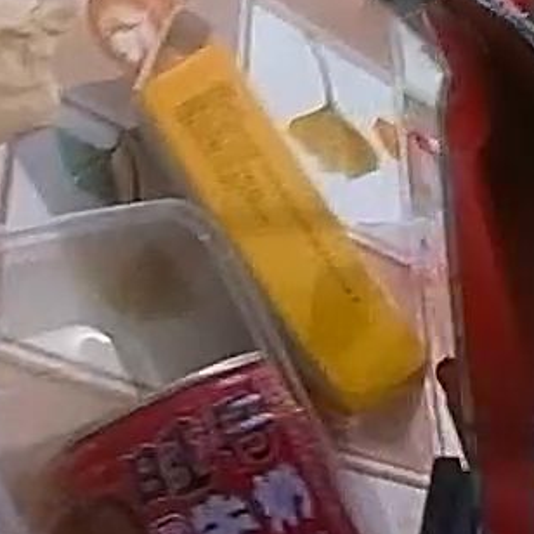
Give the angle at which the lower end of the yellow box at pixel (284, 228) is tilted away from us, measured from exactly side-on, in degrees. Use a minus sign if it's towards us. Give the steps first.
Ends: lower (393, 396); upper (178, 58)
Axis, upper to lower (right, down, forward): (0.54, 0.84, -0.07)
Result: -6
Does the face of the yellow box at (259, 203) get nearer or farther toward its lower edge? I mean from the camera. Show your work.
Normal (right, down, forward): (0.16, -0.21, -0.96)
Result: Nearer
